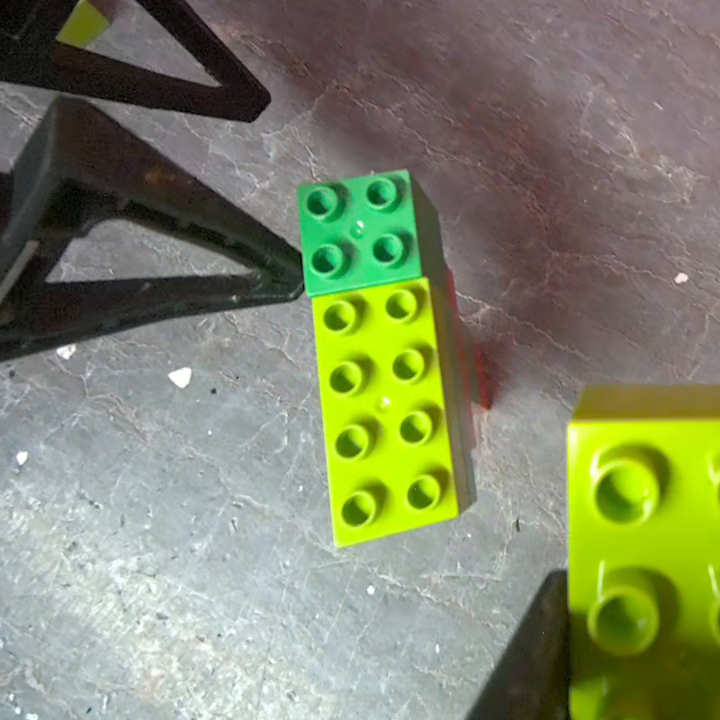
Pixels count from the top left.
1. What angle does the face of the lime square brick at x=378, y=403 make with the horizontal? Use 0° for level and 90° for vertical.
3 deg
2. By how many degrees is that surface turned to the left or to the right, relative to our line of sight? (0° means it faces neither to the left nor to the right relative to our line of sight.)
left by 16 deg
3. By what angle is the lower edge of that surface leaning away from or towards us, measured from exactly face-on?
towards by 1 deg
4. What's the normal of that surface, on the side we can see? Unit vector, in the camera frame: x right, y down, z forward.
x=-0.30, y=-0.08, z=-0.95
